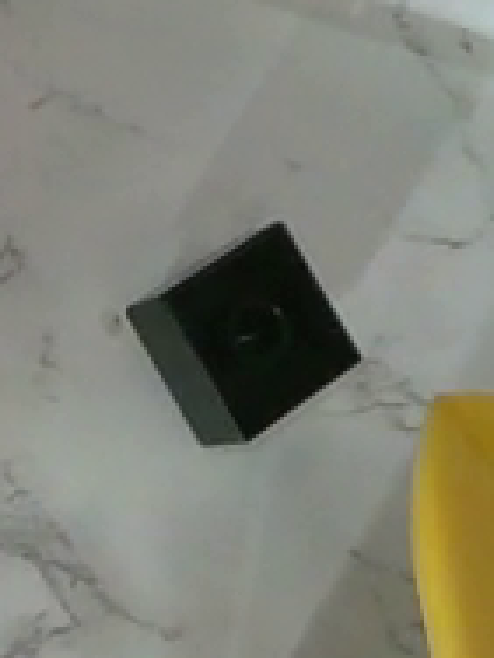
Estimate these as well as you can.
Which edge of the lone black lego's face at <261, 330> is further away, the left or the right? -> Right
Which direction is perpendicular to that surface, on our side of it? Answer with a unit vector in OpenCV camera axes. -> (0.38, -0.12, -0.92)
